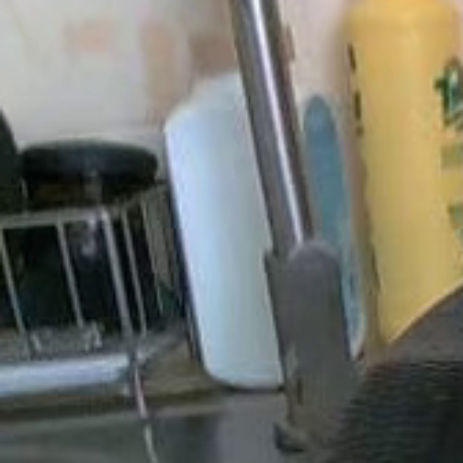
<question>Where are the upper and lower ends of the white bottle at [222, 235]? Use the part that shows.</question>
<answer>[204, 76] and [240, 392]</answer>
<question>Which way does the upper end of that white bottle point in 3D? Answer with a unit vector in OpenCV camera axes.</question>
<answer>(-0.11, -0.99, -0.13)</answer>
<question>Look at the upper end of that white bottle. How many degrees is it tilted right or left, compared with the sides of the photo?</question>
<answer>7 deg left</answer>
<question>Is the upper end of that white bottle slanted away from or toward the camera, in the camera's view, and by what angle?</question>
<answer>8 deg toward</answer>
